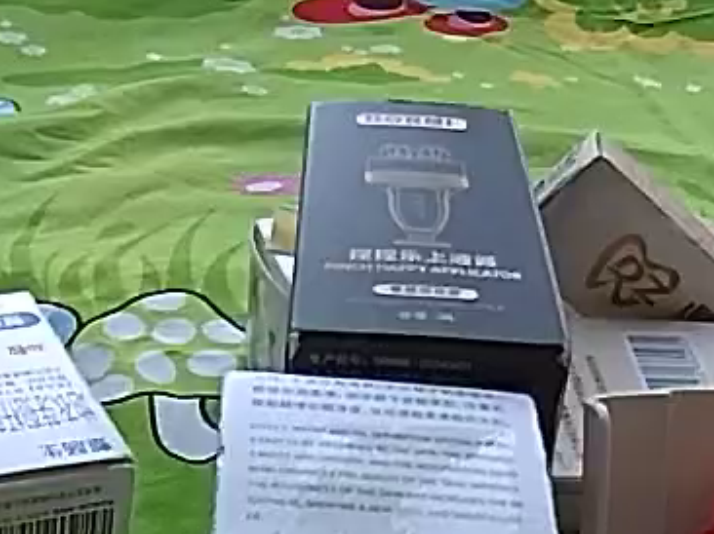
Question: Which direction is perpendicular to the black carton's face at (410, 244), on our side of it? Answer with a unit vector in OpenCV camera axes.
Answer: [0.03, -0.86, -0.51]

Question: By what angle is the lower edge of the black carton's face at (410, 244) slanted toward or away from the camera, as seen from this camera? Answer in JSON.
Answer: {"direction": "toward", "degrees": 60}

